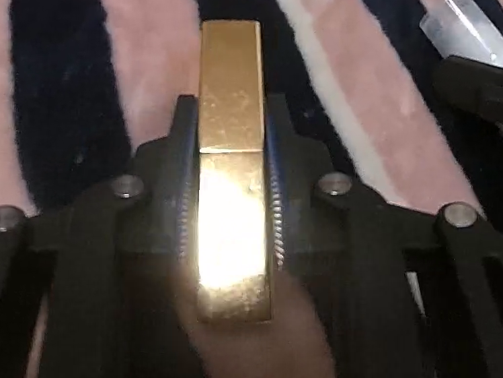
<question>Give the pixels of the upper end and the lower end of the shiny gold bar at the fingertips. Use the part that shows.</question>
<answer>x=231, y=21 and x=233, y=321</answer>
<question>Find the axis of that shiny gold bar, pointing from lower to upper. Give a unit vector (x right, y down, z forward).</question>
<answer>(-0.03, -0.96, 0.28)</answer>
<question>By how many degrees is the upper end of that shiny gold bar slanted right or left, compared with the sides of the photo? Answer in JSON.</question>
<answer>{"direction": "none", "degrees": 0}</answer>
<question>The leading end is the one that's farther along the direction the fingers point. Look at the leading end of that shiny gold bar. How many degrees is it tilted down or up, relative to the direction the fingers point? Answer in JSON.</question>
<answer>{"direction": "up", "degrees": 32}</answer>
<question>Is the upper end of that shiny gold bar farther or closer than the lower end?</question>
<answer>Farther.</answer>
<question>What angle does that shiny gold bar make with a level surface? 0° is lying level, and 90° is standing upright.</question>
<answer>3°.</answer>
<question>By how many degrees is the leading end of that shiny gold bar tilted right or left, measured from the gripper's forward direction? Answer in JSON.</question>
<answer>{"direction": "none", "degrees": 0}</answer>
